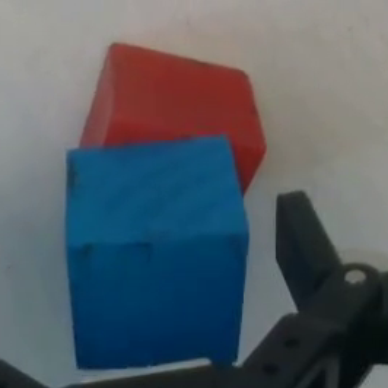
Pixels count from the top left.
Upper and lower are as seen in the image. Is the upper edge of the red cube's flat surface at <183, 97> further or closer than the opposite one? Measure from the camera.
further
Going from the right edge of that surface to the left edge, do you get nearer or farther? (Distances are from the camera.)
nearer
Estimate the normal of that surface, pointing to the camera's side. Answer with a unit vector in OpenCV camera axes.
[0.30, -0.80, -0.52]
